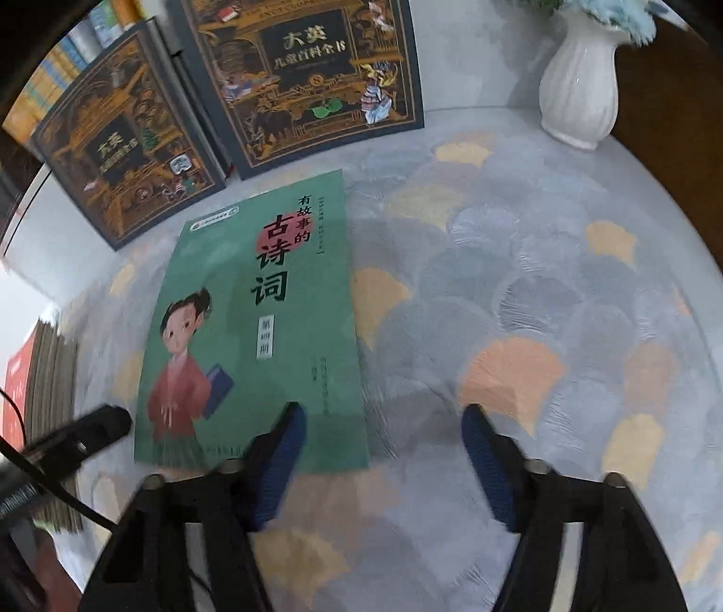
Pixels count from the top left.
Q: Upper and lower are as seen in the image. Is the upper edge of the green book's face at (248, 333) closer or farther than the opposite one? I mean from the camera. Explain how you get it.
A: Normal (right, down, forward): [-0.20, -0.48, -0.85]
Result: farther
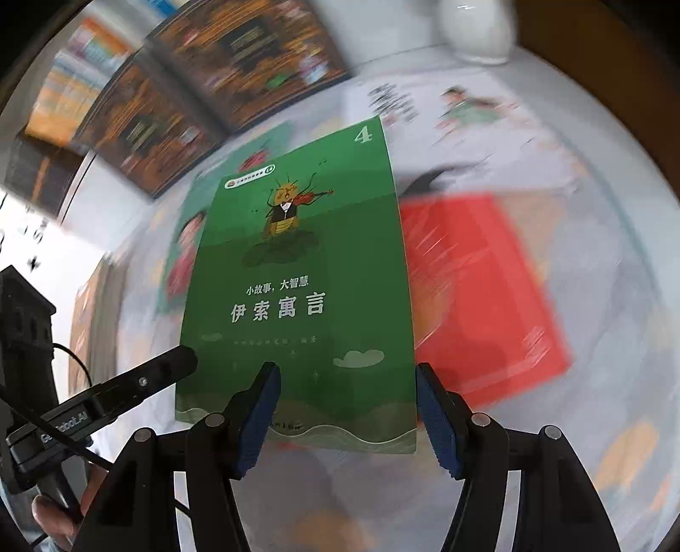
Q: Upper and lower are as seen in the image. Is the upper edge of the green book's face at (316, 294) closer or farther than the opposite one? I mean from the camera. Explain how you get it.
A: Normal (right, down, forward): [-0.36, -0.38, -0.85]
Result: farther
